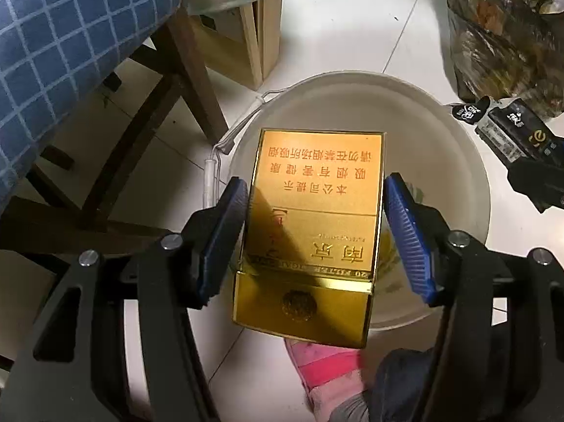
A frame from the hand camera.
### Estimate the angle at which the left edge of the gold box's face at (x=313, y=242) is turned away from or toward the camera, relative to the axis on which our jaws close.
Away from the camera by 12 deg

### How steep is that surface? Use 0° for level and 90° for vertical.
19 deg

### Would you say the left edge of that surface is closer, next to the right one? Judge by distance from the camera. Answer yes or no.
No

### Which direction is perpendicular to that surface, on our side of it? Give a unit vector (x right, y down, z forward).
x=-0.30, y=-0.22, z=-0.93

